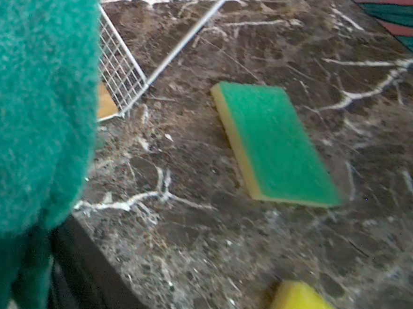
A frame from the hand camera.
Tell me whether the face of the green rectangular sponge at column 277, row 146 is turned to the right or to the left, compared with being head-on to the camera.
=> Right.
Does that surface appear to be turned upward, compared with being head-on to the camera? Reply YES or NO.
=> YES
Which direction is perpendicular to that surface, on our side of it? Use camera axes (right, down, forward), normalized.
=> x=0.51, y=-0.34, z=-0.79
